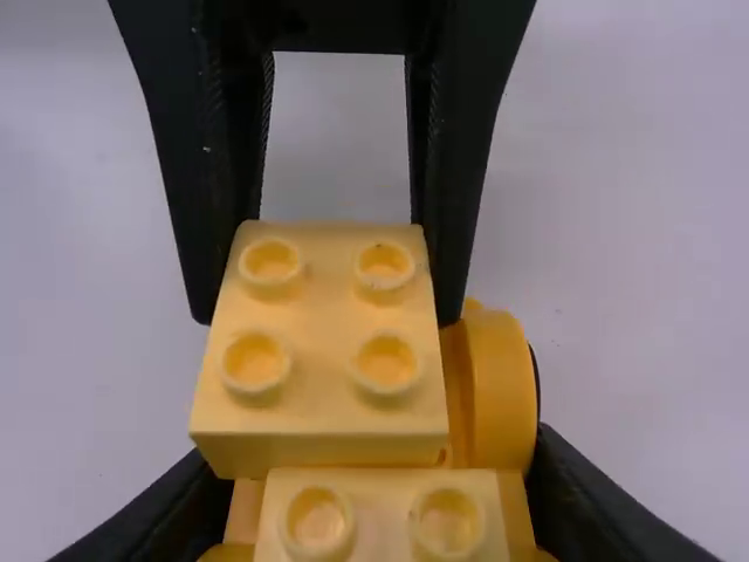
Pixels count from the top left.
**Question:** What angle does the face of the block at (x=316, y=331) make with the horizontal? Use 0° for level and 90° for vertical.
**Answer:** 7 deg

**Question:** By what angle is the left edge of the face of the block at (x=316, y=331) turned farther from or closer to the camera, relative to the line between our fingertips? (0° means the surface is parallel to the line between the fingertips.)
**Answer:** Closer to the camera by 3 deg

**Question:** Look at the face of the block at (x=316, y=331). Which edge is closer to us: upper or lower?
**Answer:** The lower edge

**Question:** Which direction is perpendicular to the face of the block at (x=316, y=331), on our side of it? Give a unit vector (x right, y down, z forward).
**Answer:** (0.03, -0.55, -0.83)

